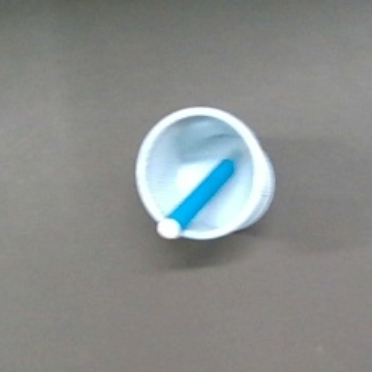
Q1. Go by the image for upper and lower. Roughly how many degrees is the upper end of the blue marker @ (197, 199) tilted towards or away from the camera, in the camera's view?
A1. 47° away

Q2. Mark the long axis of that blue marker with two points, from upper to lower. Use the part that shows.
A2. (232, 161) and (162, 236)

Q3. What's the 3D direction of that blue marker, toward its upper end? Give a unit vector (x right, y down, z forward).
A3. (0.49, -0.48, 0.73)

